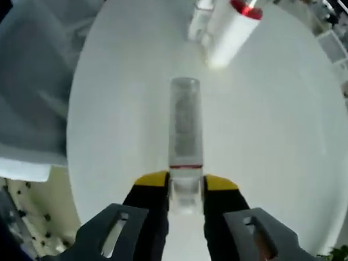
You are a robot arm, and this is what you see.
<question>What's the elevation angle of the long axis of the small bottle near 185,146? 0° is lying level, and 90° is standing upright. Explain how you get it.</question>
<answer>Ends: upper 184,77; lower 187,213
Axis, lower to upper (right, down, forward): [0.01, -0.97, 0.23]
Up: [0.11, -0.16, -0.98]
Result: 4 degrees</answer>
